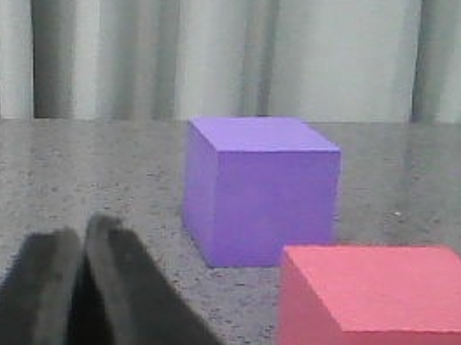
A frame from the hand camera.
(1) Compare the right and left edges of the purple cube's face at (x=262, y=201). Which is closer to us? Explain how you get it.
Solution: Normal (right, down, forward): [0.26, 0.33, -0.91]
Result: The left edge.
